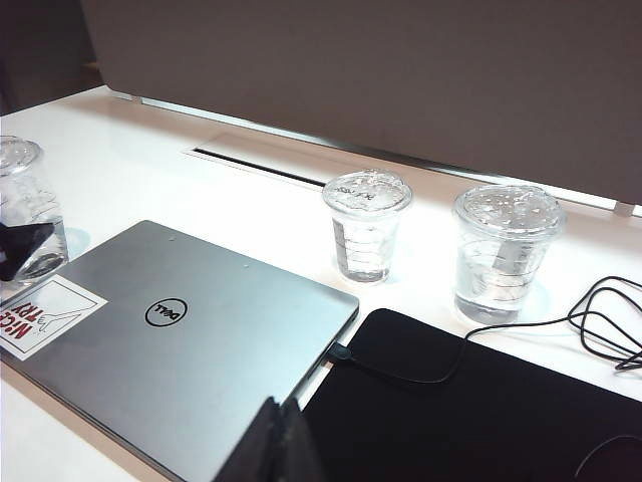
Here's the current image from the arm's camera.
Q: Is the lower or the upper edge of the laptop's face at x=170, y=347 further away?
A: Upper
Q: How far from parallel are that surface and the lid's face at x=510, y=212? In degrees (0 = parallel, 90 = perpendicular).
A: 4°
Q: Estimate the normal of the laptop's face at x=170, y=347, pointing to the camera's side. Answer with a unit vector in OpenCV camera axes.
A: x=-0.02, y=-0.82, z=-0.58
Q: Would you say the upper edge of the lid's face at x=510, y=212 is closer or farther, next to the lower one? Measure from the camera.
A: Farther
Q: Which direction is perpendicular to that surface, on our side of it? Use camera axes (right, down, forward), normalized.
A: x=-0.04, y=-0.78, z=-0.63
